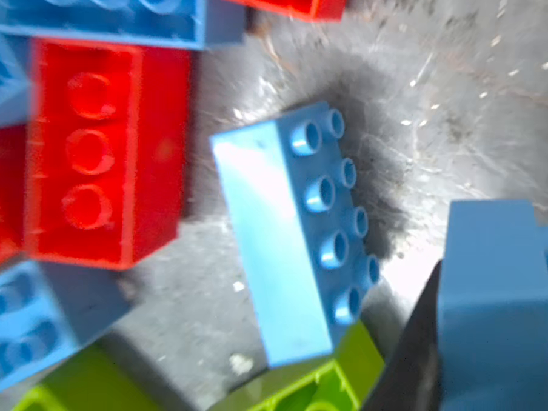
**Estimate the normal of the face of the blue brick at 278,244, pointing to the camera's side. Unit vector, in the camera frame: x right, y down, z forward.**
(-0.49, 0.35, -0.80)

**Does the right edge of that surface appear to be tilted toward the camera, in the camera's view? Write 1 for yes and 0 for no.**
1

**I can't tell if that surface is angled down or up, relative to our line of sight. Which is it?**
Down

